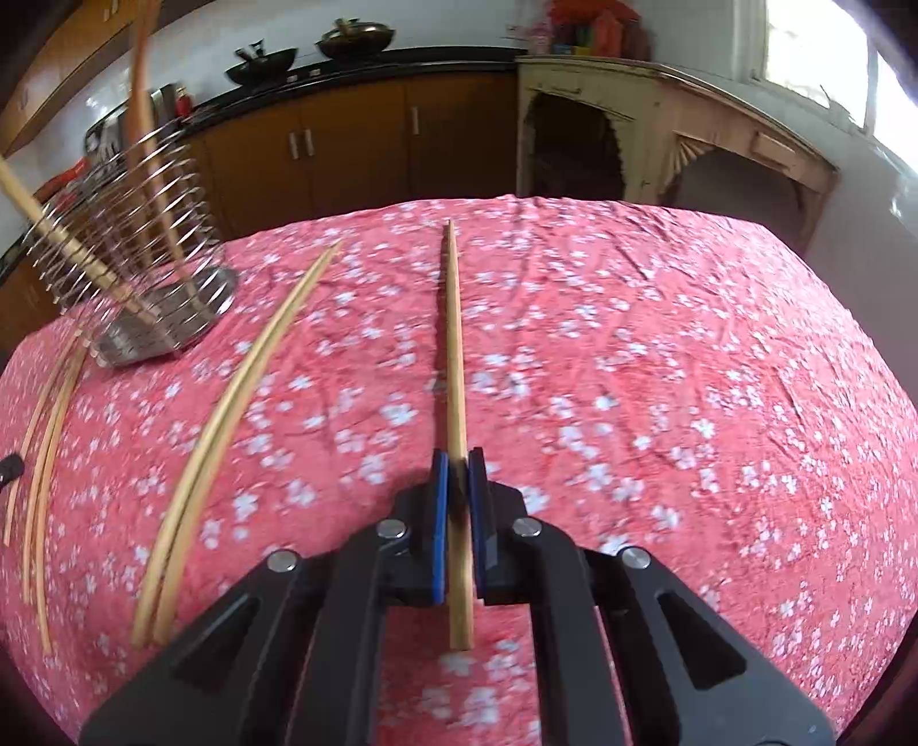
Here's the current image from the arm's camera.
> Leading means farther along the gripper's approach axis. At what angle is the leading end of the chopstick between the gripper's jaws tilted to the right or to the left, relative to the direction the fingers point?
left by 2 degrees
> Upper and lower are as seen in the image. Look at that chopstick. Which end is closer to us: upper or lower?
lower
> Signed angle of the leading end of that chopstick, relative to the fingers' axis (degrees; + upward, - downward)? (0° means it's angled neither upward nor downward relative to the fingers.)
36
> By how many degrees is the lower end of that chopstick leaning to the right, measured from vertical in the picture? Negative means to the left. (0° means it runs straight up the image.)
2
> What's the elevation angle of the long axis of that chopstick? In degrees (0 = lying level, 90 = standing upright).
1 degree
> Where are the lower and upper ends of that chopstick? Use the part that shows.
(462, 649) and (451, 220)
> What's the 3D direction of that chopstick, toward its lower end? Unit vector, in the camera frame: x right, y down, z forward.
(0.03, 0.77, -0.64)
